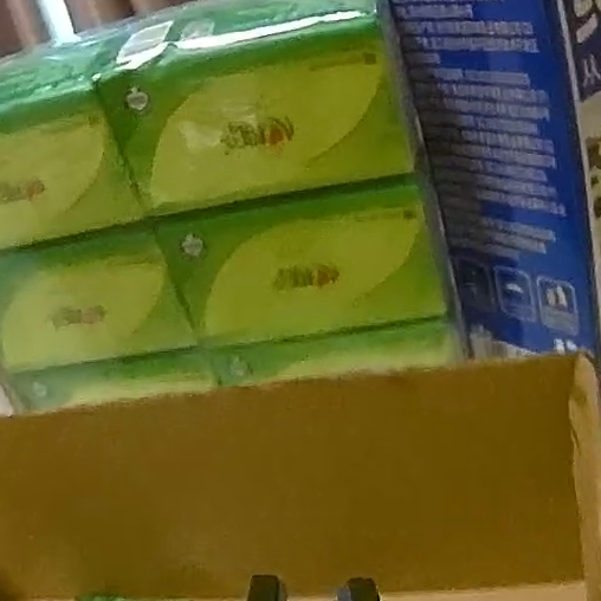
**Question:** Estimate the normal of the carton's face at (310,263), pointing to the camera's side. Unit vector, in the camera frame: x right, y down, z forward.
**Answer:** [-0.16, 0.54, -0.82]

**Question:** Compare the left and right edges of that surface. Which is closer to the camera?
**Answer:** right

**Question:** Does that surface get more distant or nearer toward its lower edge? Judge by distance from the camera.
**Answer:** more distant

